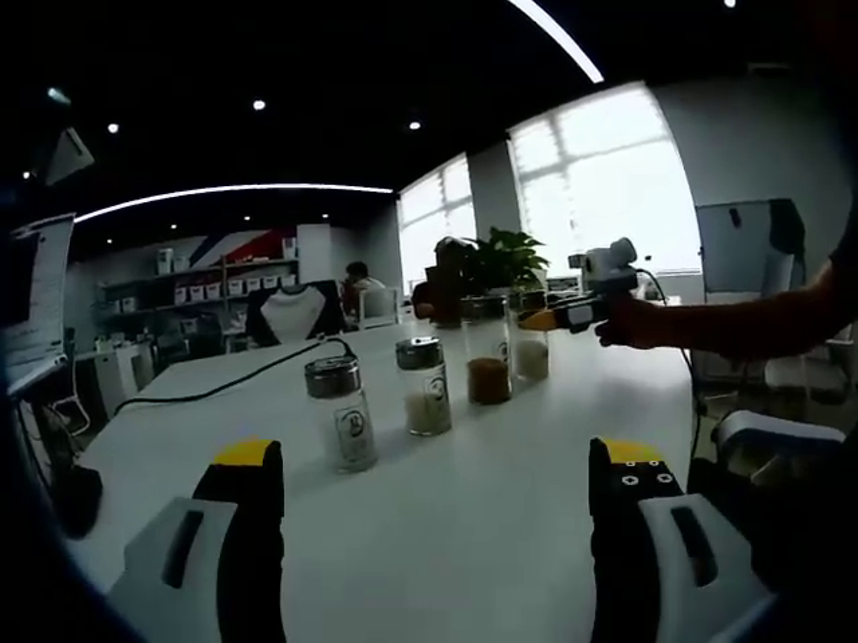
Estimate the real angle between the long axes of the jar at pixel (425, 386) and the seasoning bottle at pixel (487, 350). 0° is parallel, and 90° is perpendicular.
4°.
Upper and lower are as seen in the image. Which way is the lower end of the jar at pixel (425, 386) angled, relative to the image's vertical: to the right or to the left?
Right.
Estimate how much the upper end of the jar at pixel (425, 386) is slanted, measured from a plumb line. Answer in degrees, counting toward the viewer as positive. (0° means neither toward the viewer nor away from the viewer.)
-3
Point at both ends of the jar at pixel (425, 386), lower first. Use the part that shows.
(432, 435) and (418, 338)
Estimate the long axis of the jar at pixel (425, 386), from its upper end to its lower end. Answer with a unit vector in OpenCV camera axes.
(0.13, 0.99, 0.04)
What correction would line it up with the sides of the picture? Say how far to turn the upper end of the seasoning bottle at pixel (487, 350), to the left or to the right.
Turn it right by 3°.
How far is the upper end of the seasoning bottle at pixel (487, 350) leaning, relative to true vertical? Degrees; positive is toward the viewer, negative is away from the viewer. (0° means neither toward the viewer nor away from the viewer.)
-2
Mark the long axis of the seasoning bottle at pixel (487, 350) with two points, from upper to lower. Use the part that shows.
(484, 296) and (489, 403)
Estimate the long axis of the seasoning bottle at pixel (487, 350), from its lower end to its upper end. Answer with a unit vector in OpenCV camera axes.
(-0.07, -0.99, -0.07)
